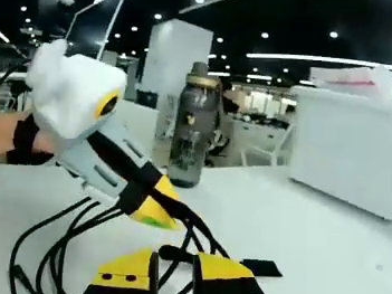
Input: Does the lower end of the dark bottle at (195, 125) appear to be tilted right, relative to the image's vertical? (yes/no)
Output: no
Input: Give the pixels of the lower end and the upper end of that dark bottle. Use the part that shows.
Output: (182, 187) and (207, 63)
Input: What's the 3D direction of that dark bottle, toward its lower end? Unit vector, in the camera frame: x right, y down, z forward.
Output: (-0.20, 0.97, 0.11)
